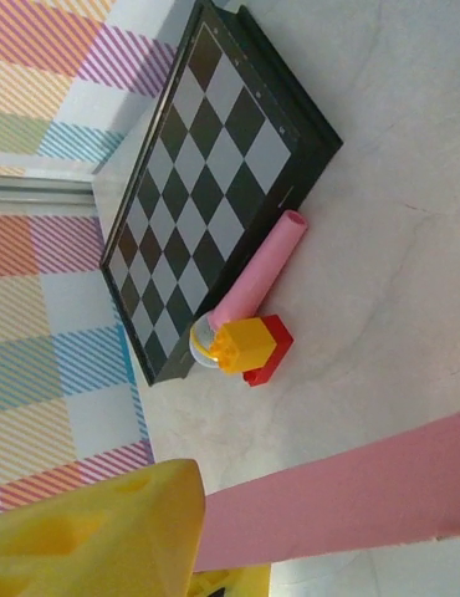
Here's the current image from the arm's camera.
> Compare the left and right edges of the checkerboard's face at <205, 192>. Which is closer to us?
right
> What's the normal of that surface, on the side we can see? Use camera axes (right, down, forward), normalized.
(-0.83, 0.11, -0.54)
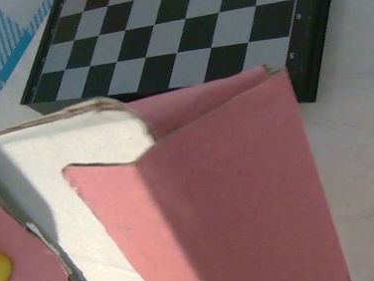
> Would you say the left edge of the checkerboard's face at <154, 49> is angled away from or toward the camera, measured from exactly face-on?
away
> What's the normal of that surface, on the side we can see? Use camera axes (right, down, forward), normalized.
(-0.54, -0.45, -0.71)
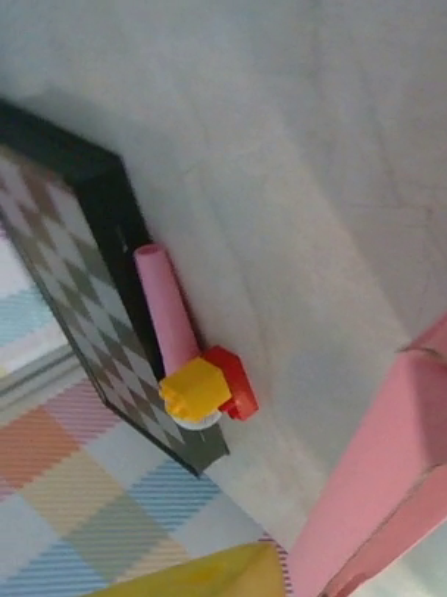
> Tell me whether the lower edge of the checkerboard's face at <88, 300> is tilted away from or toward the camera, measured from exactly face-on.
away
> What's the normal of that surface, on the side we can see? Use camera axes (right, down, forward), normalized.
(-0.76, 0.50, -0.41)
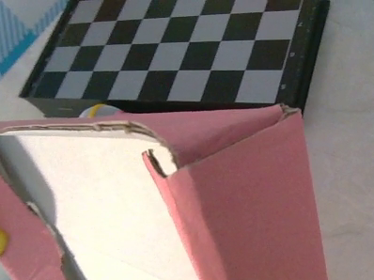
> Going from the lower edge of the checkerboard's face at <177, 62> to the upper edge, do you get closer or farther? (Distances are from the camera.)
farther
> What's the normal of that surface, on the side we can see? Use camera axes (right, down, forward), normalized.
(-0.43, -0.53, -0.73)
